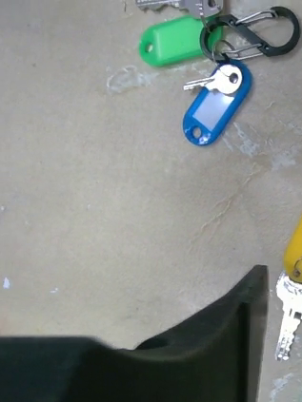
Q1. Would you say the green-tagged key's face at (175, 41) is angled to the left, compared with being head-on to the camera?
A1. Yes.

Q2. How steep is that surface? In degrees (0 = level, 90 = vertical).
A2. 2 deg.

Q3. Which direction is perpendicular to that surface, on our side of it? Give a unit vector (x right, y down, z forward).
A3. x=-0.60, y=-0.02, z=-0.80

